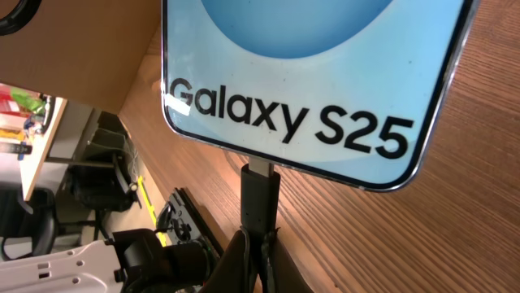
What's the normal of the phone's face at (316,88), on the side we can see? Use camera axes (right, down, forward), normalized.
[-0.43, 0.22, -0.87]
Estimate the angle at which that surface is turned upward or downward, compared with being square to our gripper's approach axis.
upward by 11 deg
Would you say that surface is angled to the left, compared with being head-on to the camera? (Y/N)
Y
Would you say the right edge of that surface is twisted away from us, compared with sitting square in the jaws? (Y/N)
N
